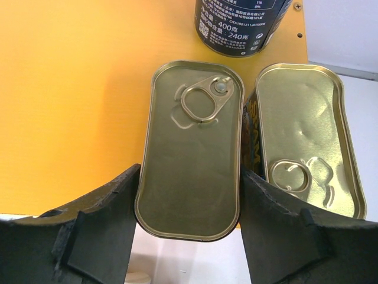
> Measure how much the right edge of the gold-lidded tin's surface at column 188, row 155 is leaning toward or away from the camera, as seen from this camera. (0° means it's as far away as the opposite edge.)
2 deg away
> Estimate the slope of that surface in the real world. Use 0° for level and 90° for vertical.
2 deg
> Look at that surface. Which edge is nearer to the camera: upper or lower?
Lower
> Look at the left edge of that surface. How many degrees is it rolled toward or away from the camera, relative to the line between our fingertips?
1 deg toward
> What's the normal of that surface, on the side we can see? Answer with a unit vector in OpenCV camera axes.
[0.03, -0.27, -0.96]
